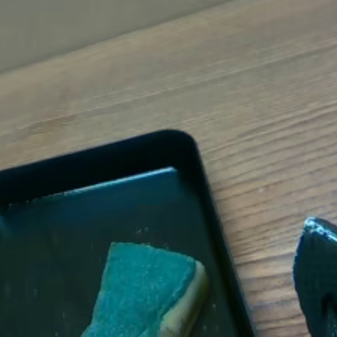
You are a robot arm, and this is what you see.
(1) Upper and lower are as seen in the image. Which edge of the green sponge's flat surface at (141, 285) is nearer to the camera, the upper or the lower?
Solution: the lower edge
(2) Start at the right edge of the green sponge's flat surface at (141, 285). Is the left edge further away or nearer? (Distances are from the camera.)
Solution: further away
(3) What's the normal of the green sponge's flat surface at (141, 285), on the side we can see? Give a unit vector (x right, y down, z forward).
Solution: x=-0.24, y=-0.70, z=-0.67
